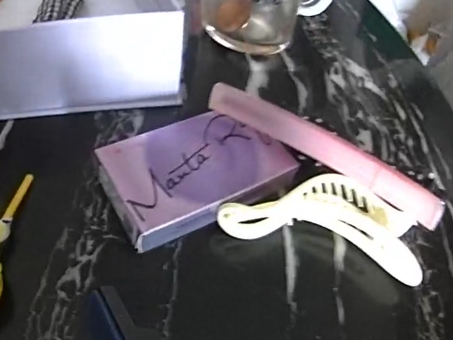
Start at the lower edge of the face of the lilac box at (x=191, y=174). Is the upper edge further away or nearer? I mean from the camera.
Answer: Further away
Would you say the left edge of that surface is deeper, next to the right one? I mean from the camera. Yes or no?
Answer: No
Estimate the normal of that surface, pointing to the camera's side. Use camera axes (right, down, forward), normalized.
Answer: x=0.21, y=-0.65, z=-0.73
